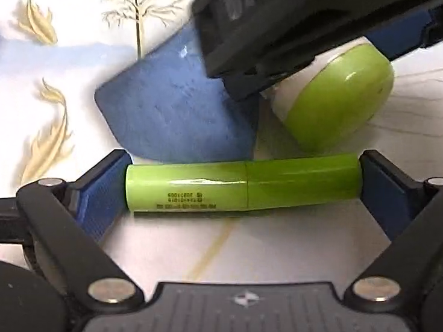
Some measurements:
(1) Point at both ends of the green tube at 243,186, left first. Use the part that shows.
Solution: 125,190 and 361,175
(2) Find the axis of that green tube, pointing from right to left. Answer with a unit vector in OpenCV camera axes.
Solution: [-1.00, 0.06, -0.02]
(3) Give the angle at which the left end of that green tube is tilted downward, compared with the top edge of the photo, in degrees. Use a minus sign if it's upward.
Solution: 4
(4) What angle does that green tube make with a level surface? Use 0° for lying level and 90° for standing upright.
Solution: 6 deg
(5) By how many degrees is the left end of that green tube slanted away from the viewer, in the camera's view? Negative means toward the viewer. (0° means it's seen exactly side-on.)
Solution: -4
